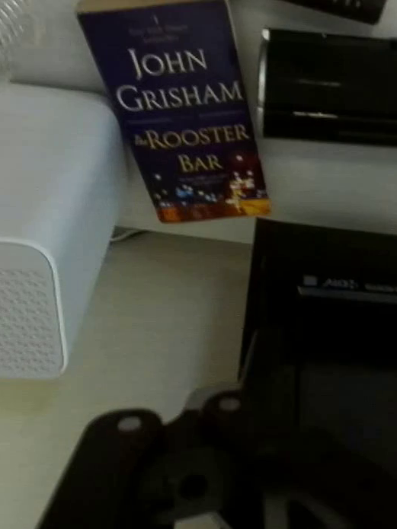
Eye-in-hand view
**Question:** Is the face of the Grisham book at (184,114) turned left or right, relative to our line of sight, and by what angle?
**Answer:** left by 10 deg

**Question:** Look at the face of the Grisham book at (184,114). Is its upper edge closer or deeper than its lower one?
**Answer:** closer

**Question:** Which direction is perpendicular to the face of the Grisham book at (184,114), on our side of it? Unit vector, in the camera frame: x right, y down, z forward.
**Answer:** (-0.11, 0.71, -0.69)

